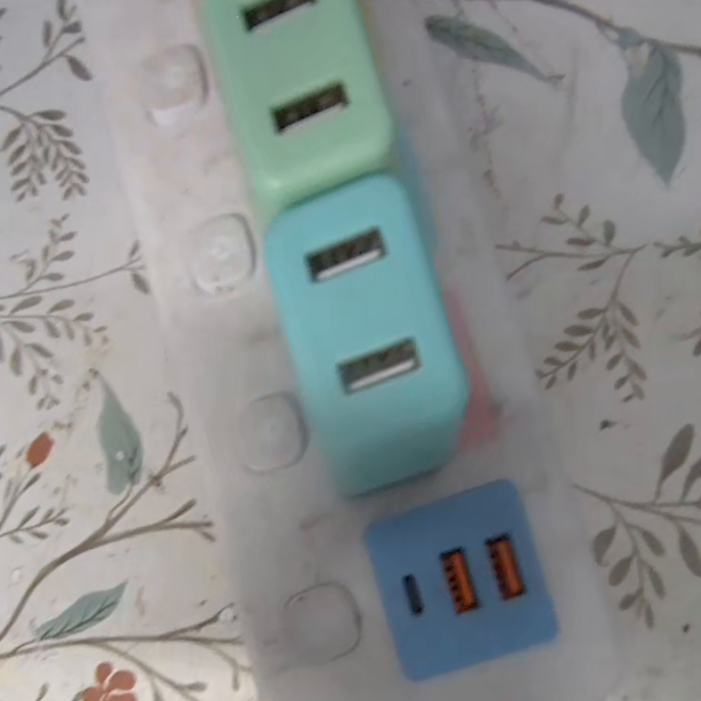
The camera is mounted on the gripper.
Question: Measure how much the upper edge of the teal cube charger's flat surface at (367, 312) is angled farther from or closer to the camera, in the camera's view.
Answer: farther by 22 deg

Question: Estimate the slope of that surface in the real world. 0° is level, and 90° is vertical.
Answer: 1 deg

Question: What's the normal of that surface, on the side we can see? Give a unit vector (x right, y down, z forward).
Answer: (-0.06, -0.33, -0.94)

